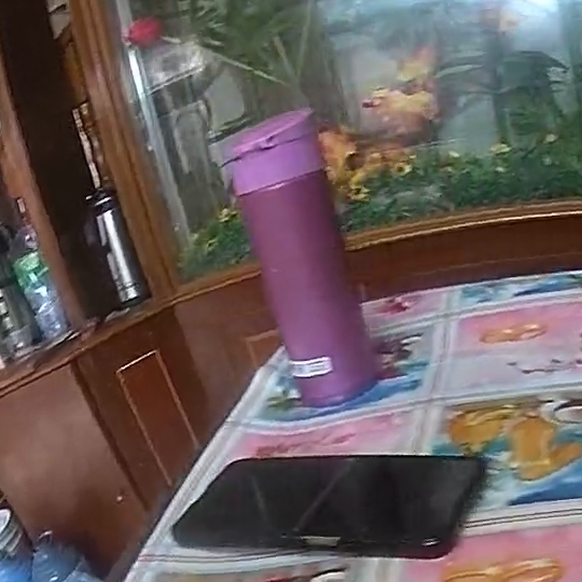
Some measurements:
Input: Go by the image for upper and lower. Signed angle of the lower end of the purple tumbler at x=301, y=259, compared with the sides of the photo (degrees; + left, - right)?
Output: -16
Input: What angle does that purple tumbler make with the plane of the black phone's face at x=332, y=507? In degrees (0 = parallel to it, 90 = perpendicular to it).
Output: 87°
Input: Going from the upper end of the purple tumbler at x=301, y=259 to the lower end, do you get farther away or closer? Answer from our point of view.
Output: Farther away
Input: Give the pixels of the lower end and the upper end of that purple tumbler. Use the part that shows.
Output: x=343, y=401 and x=264, y=120
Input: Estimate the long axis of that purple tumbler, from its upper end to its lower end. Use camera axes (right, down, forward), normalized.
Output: (0.30, 0.93, 0.20)
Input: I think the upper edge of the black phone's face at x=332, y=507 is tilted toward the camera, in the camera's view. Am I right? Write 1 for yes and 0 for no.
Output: 0
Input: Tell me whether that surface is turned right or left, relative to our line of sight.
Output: Left
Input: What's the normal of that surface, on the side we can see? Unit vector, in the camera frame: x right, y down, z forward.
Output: (-0.27, -0.93, -0.25)
